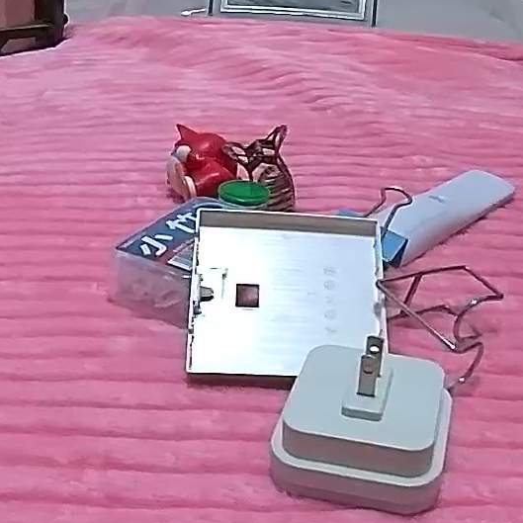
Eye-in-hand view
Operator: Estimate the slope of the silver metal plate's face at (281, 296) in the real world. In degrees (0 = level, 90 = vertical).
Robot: 24°
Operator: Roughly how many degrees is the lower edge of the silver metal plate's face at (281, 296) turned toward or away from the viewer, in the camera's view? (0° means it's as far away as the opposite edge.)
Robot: Toward the viewer by 32°
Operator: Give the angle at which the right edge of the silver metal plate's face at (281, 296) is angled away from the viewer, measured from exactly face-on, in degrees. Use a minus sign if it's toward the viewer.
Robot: 4
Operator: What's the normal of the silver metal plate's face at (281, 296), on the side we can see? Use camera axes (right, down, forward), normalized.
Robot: x=0.03, y=-0.57, z=-0.82
